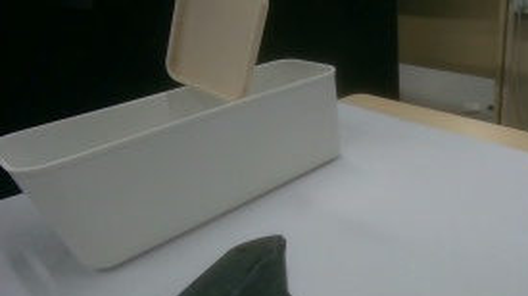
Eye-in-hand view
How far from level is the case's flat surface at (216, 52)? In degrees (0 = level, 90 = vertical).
61 degrees
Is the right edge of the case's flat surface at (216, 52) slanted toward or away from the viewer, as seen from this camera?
toward the viewer
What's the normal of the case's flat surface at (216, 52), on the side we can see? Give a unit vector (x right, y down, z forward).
x=-0.67, y=-0.05, z=-0.74
